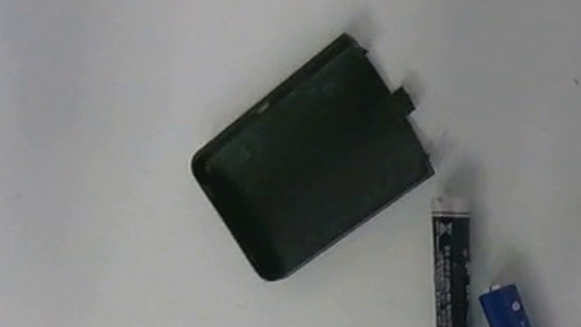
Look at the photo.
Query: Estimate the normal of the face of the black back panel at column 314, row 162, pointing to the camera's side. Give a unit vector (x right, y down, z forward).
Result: x=-0.48, y=-0.03, z=-0.87
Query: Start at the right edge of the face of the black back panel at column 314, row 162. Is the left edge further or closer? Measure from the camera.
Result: further
